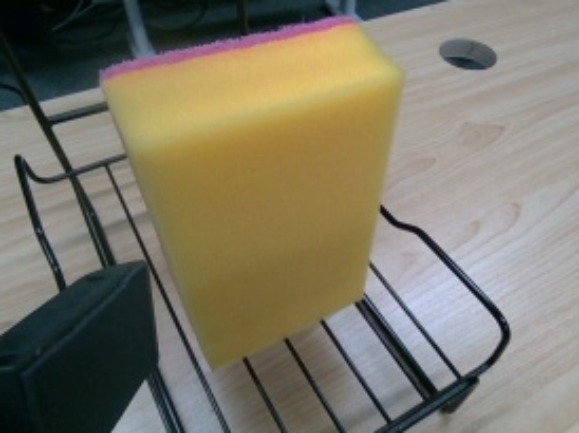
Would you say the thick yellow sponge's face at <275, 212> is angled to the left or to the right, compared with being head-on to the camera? to the right
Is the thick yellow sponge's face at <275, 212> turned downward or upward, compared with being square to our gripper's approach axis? downward
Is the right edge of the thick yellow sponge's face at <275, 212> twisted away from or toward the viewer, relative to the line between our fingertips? away from the viewer
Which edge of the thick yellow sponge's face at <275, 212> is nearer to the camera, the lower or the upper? the upper edge
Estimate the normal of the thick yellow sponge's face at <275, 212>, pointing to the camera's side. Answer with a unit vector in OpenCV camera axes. [0.36, 0.67, -0.65]
